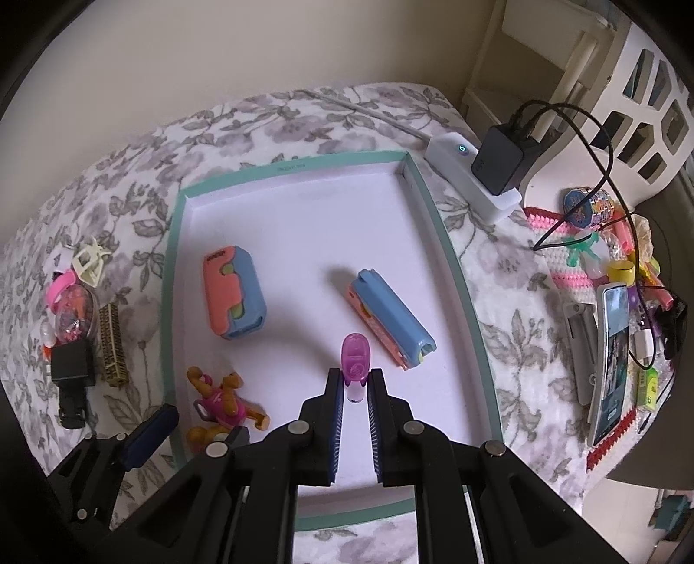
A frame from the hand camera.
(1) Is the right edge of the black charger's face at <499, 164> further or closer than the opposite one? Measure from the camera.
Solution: Closer.
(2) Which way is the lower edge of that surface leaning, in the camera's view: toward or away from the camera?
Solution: Away from the camera.
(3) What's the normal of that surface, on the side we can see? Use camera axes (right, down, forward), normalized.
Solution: x=-0.83, y=0.53, z=-0.18
